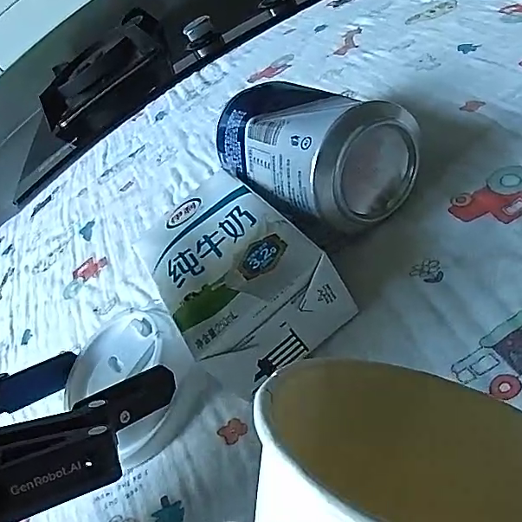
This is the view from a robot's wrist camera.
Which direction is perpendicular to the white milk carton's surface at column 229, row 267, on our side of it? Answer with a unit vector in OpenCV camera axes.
x=-0.51, y=-0.62, z=-0.60
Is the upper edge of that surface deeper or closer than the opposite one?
deeper
